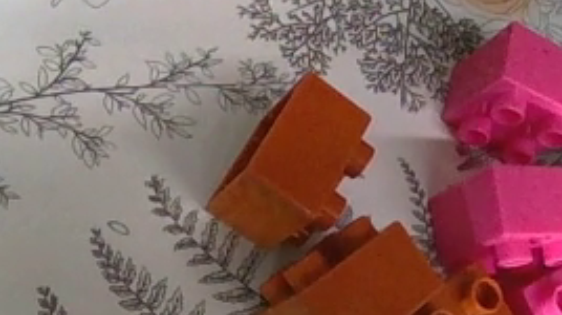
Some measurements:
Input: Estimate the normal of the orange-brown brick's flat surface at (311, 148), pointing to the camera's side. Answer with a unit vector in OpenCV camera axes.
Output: [0.35, -0.34, -0.87]
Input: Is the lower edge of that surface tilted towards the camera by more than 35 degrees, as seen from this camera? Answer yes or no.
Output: No
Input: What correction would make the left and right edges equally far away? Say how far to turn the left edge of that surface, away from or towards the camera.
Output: Turn it 24 degrees away from the camera
